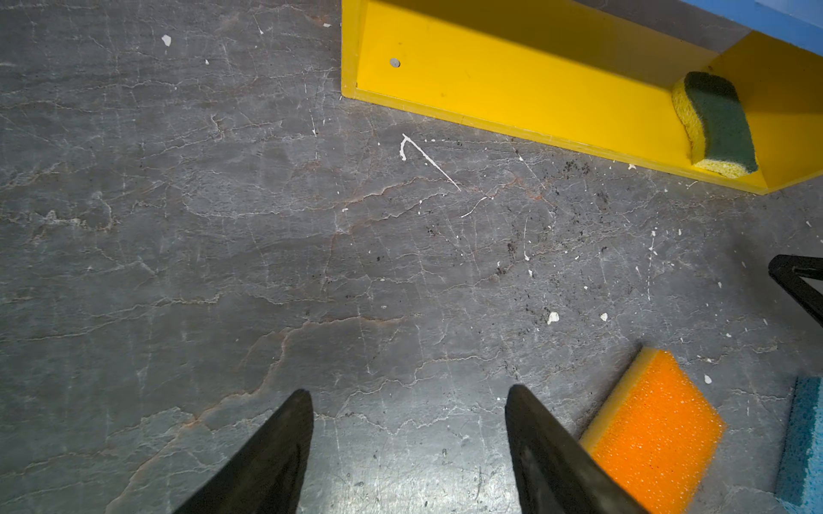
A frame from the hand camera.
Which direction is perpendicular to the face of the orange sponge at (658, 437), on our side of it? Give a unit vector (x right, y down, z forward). x=0.21, y=-0.27, z=-0.94
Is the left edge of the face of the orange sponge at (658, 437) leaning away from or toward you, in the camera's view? Toward.
